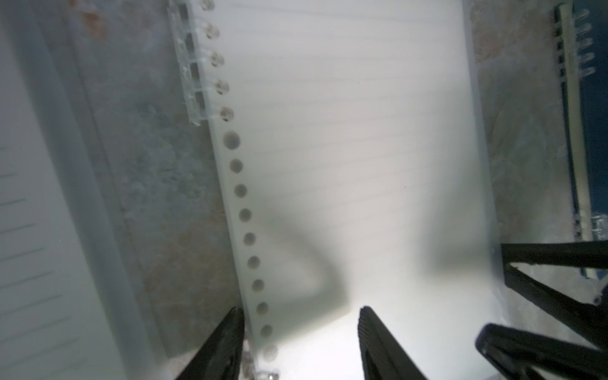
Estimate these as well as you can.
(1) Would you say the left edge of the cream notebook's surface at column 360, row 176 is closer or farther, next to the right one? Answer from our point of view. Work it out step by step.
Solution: Normal (right, down, forward): (0.29, 0.05, -0.96)
Result: closer
